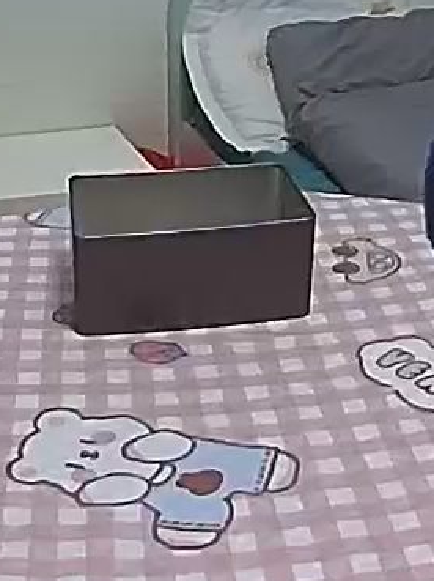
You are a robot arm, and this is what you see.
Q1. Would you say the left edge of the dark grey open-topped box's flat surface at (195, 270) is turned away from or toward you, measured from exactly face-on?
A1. Toward me.

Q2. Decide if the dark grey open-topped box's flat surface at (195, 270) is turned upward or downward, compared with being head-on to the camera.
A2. Downward.

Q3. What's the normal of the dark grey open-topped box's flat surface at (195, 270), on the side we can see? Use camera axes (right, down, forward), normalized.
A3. [0.18, 0.47, -0.86]

